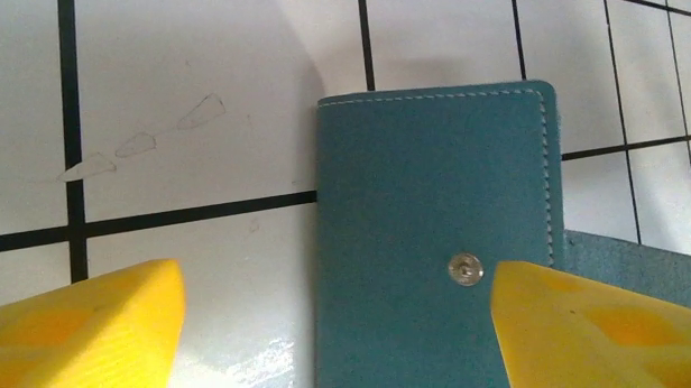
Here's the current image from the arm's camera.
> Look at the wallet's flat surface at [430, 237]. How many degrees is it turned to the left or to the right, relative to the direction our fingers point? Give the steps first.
Normal (right, down, forward): [-0.37, 0.08, -0.93]
Fingers: [-0.02, -0.58, 0.81]
Result: 27° left
